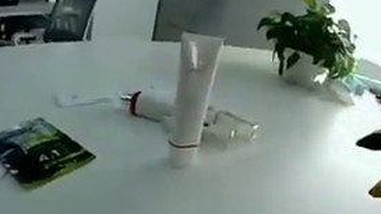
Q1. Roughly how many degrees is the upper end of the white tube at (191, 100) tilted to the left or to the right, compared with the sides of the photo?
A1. 10° to the right

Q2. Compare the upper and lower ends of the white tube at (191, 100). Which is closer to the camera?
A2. the upper end

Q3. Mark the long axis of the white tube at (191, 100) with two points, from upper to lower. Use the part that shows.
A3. (203, 35) and (179, 166)

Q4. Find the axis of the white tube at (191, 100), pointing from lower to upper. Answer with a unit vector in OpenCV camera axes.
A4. (0.17, -0.92, -0.34)

